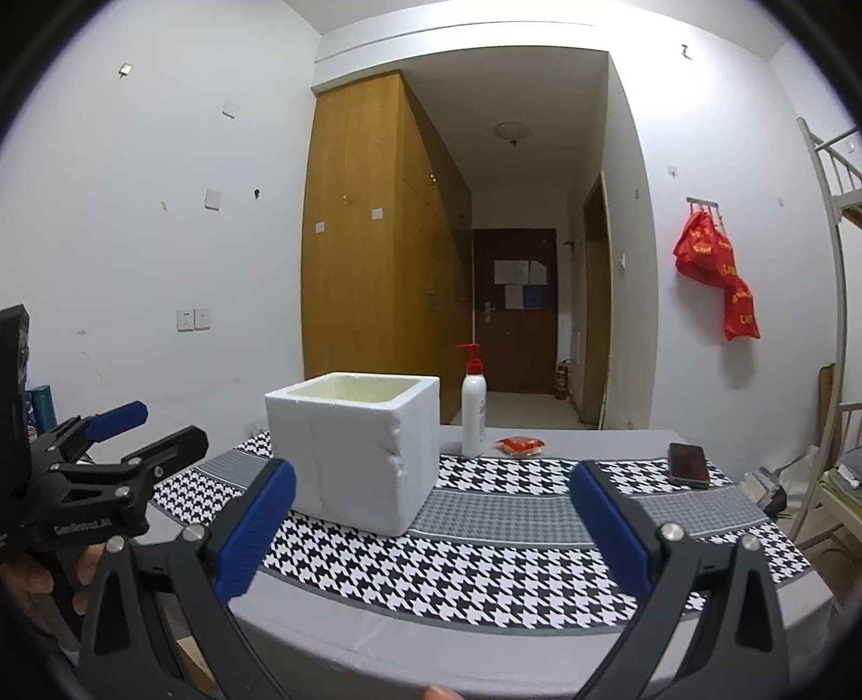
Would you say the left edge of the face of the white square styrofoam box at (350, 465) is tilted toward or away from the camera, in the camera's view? Away
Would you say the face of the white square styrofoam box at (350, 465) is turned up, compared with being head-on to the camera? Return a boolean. False
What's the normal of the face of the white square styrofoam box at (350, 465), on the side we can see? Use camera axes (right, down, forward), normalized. [-0.26, 0.10, -0.96]
